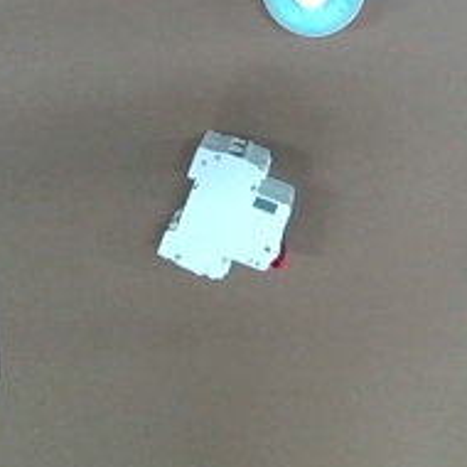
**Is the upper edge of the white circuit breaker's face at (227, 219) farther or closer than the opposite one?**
closer

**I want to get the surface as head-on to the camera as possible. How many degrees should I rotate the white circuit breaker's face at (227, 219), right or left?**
turn it 8 degrees right

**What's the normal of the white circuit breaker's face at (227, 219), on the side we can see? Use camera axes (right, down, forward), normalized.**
x=-0.12, y=0.38, z=-0.92

